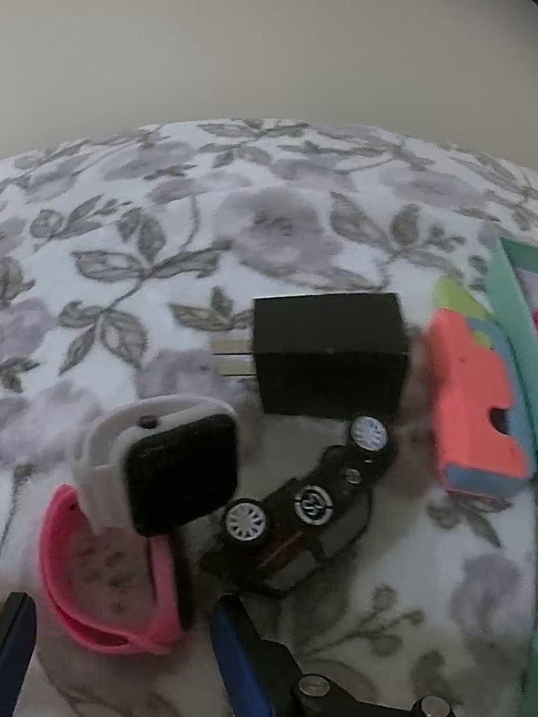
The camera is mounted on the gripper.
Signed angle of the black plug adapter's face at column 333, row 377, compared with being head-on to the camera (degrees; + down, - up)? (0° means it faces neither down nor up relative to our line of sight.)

51

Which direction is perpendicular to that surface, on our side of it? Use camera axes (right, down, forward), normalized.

[-0.08, 0.75, -0.66]

